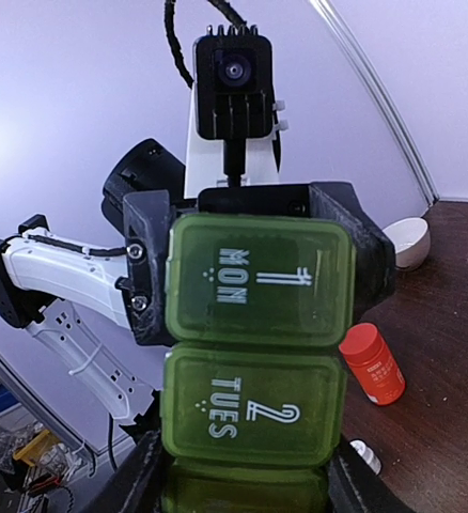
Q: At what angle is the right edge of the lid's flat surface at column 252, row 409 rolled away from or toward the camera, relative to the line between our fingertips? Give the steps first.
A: Normal (right, down, forward): x=-0.06, y=-0.07, z=-1.00
Line between the fingertips: x=1.00, y=-0.02, z=-0.02
Result: 2° toward
